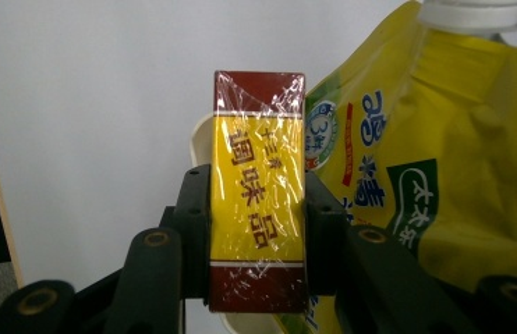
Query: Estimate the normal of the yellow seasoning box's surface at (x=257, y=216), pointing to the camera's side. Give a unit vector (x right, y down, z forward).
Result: [0.10, -0.14, -0.98]
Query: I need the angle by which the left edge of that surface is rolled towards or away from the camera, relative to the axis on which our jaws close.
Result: 2 deg away
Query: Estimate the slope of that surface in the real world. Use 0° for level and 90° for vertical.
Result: 11 deg
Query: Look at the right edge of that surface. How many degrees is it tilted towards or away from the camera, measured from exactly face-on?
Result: 5 deg away
